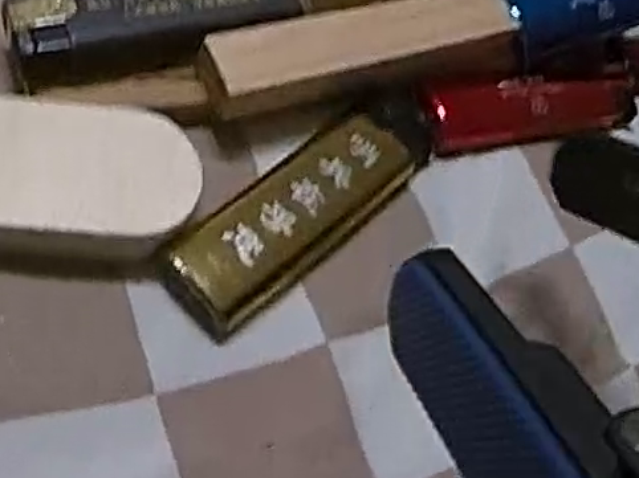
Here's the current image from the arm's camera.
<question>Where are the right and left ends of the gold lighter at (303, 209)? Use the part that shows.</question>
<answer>(420, 109) and (181, 304)</answer>
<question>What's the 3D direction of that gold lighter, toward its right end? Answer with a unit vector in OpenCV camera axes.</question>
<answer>[0.65, -0.55, 0.53]</answer>
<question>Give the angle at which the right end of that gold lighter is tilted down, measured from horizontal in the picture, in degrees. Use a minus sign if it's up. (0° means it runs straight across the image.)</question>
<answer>-39</answer>
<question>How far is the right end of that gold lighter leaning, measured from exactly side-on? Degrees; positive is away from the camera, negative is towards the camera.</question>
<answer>33</answer>
